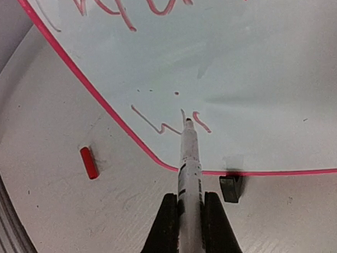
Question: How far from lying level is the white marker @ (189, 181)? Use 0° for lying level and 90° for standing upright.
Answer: 38°

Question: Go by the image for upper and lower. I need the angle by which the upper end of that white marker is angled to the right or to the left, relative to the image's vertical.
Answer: 0°

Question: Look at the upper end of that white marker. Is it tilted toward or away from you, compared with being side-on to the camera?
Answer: Away from me

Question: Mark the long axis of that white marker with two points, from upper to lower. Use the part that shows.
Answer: (190, 111) and (189, 252)

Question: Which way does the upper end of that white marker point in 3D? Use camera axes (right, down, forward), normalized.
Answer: (0.08, -0.54, 0.84)

